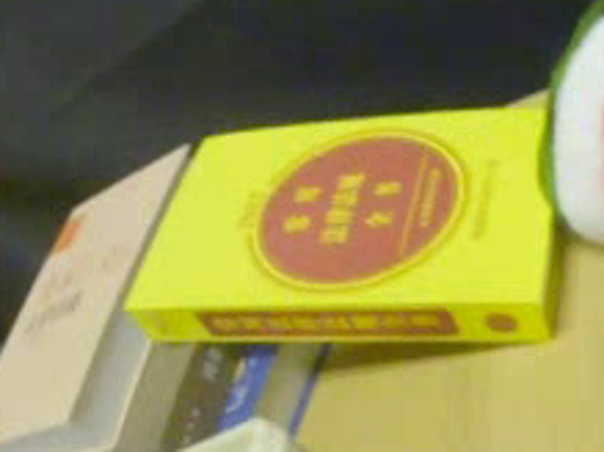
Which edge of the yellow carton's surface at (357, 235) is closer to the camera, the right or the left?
right
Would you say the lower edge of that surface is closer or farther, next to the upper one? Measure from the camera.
closer
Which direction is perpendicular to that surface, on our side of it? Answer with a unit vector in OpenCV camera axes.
(-0.35, -0.64, -0.69)
